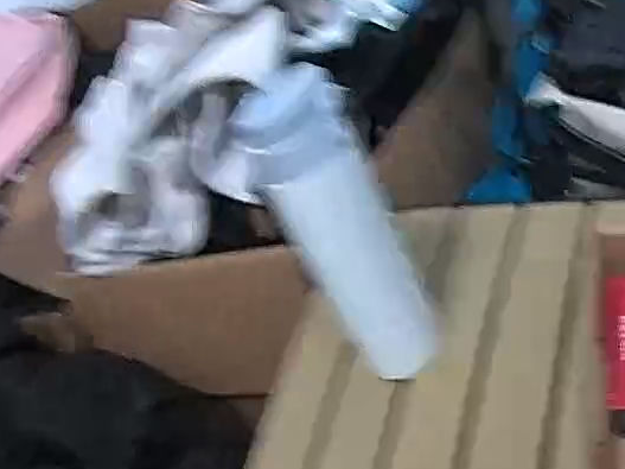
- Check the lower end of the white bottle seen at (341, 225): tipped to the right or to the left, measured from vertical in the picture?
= Right
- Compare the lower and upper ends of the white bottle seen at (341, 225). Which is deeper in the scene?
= Lower
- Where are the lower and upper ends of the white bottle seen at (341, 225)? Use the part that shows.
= (421, 369) and (270, 77)
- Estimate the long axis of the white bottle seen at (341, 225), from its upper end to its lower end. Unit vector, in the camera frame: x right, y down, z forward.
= (0.43, 0.70, 0.57)
